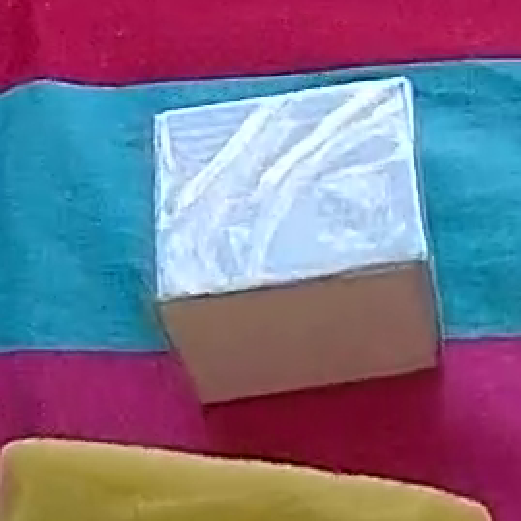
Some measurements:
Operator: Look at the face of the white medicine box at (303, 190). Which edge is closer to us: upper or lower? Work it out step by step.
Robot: Normal (right, down, forward): x=-0.17, y=-0.54, z=-0.82
Result: lower
